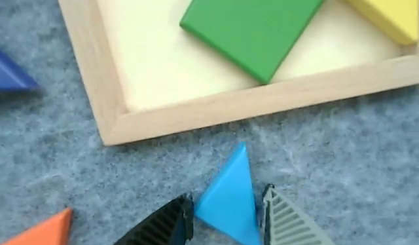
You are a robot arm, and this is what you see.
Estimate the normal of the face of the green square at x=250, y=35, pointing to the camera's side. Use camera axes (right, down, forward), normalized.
[-0.02, 0.17, -0.99]
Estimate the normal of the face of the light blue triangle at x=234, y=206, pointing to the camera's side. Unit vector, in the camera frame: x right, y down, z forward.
[-0.01, 0.19, -0.98]
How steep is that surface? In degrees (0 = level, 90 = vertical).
2°
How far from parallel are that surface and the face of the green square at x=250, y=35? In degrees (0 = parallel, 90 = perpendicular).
1°
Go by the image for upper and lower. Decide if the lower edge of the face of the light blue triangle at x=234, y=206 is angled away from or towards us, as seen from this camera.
Away
